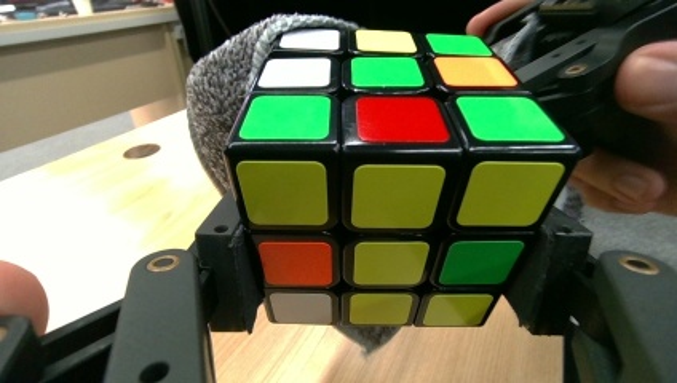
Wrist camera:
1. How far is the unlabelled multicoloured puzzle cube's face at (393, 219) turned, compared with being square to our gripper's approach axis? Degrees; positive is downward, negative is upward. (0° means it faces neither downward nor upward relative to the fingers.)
22
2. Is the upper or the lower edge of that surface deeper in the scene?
lower
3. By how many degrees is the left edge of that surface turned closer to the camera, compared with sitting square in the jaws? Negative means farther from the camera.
-1
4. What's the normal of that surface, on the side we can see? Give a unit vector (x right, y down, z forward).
x=-0.02, y=0.64, z=-0.77
